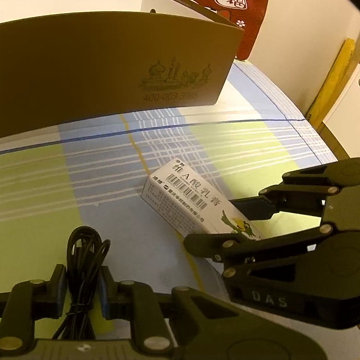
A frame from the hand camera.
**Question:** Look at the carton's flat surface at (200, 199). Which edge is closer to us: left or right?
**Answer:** Left.

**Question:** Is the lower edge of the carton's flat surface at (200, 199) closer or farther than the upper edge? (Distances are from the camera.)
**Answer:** Closer.

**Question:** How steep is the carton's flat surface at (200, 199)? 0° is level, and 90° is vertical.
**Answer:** 2°.

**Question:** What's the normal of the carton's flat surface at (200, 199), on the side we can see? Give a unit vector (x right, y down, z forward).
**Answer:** x=0.31, y=-0.62, z=-0.72

